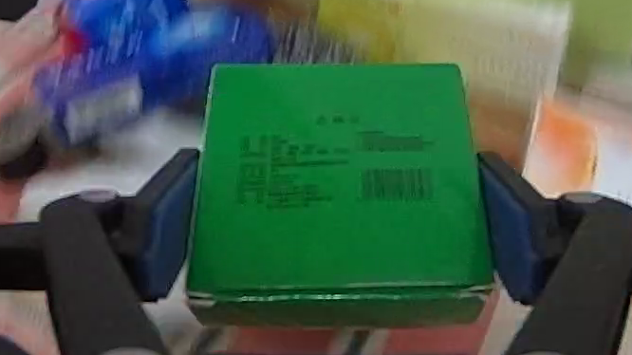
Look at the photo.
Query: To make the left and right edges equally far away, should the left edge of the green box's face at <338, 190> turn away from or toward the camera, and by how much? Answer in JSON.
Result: {"turn": "toward", "degrees": 2}
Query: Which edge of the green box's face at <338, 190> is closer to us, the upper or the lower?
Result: Lower.
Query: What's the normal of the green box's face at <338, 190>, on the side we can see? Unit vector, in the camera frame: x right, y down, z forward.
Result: (-0.05, -0.49, -0.87)
